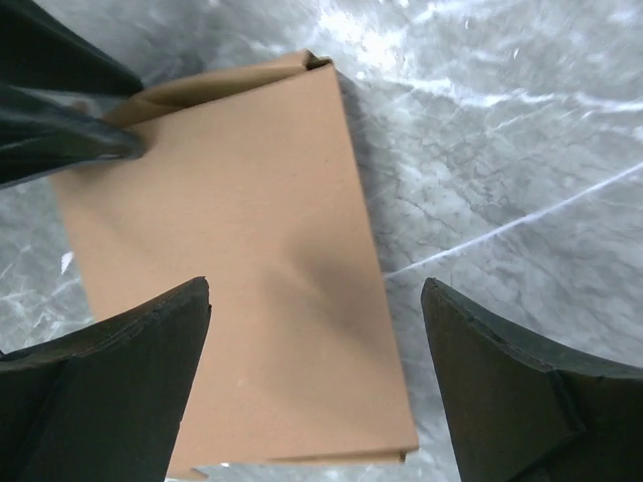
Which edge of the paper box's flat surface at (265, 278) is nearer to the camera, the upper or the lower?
Upper.

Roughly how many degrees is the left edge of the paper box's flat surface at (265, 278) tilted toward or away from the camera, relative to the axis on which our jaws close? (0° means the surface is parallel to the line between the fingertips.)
11 degrees away.

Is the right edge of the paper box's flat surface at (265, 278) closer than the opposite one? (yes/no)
Yes.

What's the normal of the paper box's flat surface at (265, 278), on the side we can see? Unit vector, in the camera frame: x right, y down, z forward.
[-0.22, 0.22, -0.95]

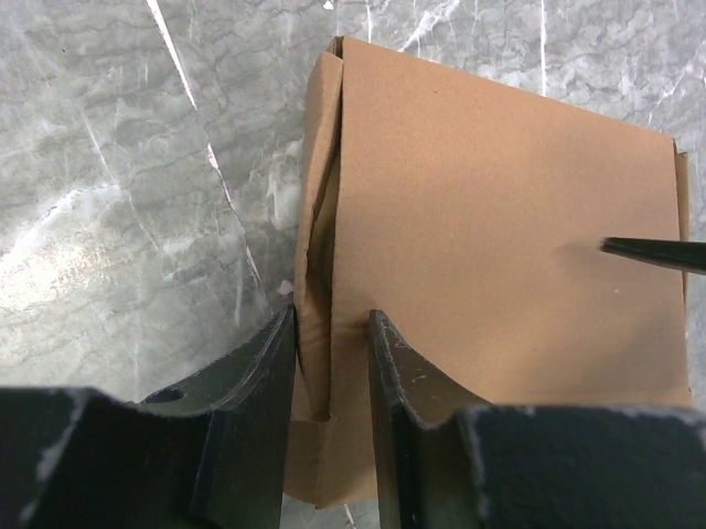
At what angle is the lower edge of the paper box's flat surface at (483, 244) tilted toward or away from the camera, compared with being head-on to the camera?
6 degrees toward.

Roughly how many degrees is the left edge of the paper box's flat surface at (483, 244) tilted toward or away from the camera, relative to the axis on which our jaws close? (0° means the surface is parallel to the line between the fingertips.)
24 degrees toward.

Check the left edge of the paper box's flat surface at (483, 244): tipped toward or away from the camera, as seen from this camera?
Toward.

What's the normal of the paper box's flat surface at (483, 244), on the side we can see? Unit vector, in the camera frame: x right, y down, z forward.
[0.40, -0.04, -0.92]

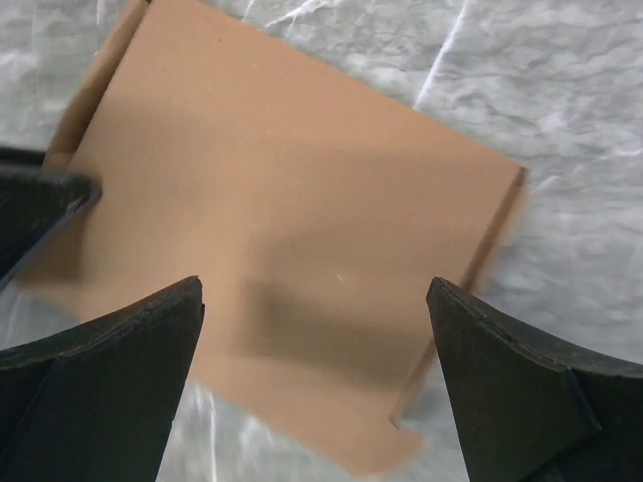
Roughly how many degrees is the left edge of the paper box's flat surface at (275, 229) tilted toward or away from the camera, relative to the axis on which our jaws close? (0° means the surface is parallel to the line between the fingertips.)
2 degrees away.

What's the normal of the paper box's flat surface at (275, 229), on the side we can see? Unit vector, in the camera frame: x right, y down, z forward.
[-0.07, 0.02, -1.00]

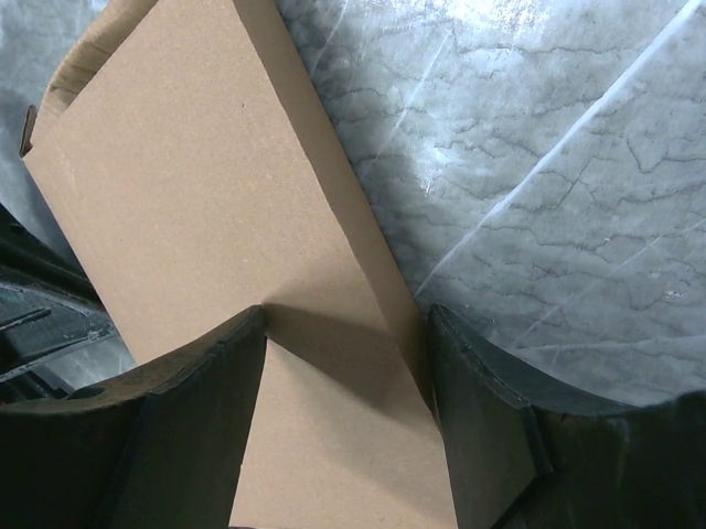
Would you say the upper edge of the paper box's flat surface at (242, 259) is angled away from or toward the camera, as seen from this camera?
Toward.

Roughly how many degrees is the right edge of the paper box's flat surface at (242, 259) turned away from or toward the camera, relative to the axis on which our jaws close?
27 degrees toward.

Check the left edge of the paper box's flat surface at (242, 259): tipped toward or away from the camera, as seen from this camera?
Away.

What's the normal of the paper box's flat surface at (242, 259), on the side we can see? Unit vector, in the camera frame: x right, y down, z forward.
[-0.48, 0.34, -0.81]

